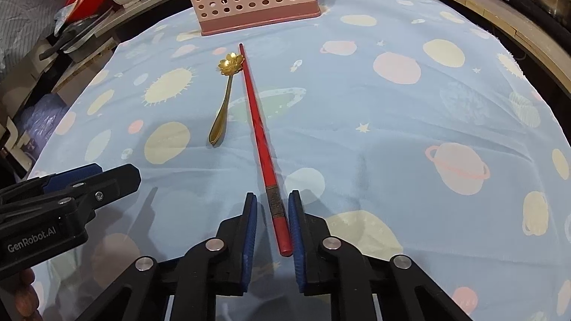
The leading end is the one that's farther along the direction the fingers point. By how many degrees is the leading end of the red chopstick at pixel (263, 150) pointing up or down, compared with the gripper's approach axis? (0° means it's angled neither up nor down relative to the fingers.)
up by 33°
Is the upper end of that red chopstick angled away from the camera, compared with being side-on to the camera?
yes
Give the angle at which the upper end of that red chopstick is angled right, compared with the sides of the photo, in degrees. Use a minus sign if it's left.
-13
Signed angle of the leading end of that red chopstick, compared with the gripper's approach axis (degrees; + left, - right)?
13
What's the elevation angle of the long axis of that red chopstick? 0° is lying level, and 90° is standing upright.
1°
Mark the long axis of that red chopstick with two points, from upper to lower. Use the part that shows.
(240, 43) and (288, 256)
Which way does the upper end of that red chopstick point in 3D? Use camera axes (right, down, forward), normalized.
[-0.23, -0.77, 0.59]
